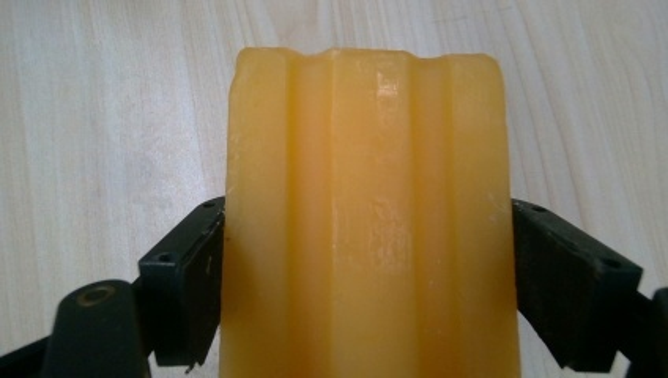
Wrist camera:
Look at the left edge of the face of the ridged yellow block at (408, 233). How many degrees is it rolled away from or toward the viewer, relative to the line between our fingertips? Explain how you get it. Normal (right, down, forward): (0.05, -0.05, -1.00)
Line between the fingertips: (1.00, 0.01, 0.01)
Result: 2 degrees toward the viewer
